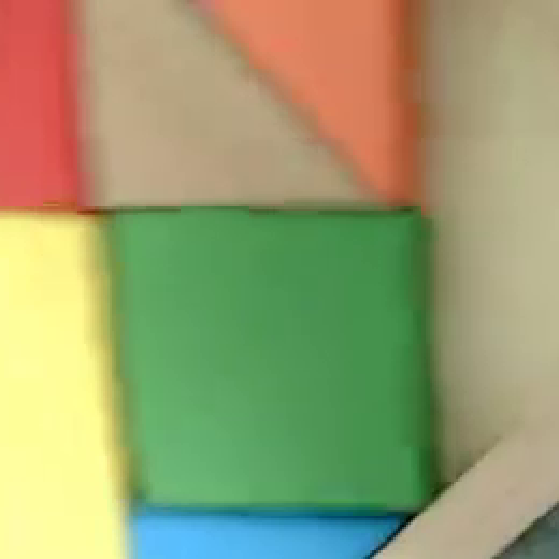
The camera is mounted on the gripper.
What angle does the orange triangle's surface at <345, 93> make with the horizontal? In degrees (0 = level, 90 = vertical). 5 degrees
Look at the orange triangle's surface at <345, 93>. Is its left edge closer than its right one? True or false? false
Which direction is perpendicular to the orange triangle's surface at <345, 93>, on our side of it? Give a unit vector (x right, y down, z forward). (-0.39, 0.21, -0.90)
